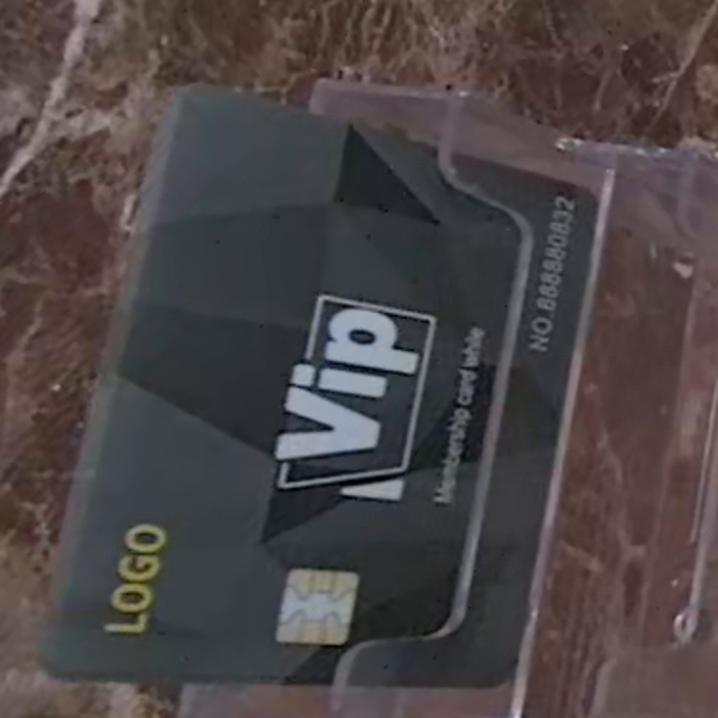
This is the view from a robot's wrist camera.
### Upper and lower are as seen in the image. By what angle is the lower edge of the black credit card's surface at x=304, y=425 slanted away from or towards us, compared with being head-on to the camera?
4° towards us

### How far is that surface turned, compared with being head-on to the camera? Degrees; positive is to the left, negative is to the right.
-8

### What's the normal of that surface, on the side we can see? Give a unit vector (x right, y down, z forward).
[0.16, -0.10, -0.98]

